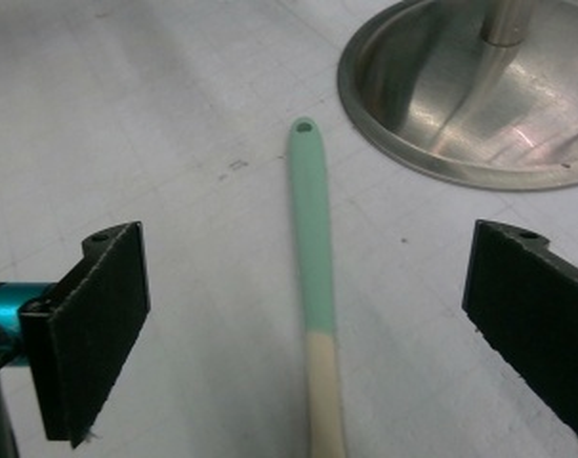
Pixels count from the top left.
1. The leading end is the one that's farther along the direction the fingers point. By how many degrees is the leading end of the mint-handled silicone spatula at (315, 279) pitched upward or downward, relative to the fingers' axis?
40° up
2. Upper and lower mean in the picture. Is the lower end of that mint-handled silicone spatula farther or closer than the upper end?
Closer
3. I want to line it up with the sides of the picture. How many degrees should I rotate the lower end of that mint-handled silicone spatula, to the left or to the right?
Turn it 4° left
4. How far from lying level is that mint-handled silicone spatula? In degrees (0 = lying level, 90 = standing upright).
1°
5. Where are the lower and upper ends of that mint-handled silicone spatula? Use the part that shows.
(327, 457) and (304, 117)
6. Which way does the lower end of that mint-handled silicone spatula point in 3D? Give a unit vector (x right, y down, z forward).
(0.03, 0.85, -0.53)
